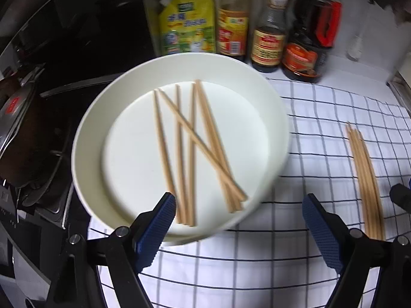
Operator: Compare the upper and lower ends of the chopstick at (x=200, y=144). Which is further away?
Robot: Upper
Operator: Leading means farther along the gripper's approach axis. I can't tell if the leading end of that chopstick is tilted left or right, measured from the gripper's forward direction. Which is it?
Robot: Left
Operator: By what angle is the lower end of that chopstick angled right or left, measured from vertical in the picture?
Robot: Right by 37°
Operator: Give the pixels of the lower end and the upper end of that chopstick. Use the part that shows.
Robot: (x=245, y=200) and (x=158, y=87)
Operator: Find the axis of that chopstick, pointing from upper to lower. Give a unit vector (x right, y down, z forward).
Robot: (0.54, 0.70, -0.46)
